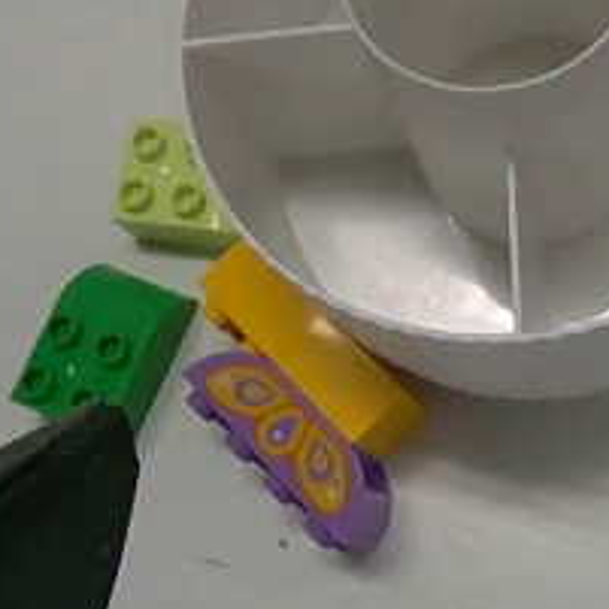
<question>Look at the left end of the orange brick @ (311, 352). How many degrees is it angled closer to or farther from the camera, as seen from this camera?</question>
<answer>21 degrees farther</answer>
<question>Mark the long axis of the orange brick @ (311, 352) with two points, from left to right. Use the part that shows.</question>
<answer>(212, 265) and (409, 437)</answer>
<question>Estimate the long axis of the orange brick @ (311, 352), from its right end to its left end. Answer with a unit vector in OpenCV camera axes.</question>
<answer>[-0.70, -0.60, 0.39]</answer>
